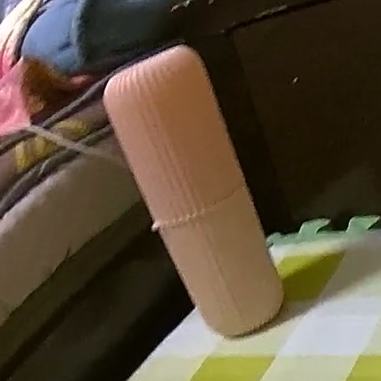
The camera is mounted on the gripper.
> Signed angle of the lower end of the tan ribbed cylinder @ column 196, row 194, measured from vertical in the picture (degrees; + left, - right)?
-22
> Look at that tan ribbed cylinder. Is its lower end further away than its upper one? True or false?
True.
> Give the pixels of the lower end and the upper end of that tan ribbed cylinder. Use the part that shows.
column 253, row 330 and column 144, row 59
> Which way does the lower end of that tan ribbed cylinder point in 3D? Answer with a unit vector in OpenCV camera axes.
(0.39, 0.88, 0.27)
